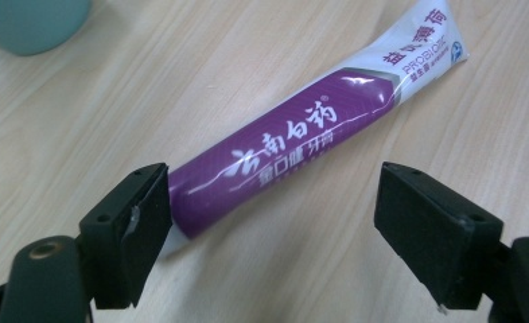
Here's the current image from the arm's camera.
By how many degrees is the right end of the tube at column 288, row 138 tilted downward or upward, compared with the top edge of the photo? Up by 34°.
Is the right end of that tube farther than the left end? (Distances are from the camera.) Yes.
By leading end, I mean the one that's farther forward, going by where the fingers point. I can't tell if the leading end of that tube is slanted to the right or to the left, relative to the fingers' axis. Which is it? Right.
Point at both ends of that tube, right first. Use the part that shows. column 460, row 22 and column 147, row 233
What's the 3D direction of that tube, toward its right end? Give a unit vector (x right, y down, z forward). [0.80, -0.55, 0.26]
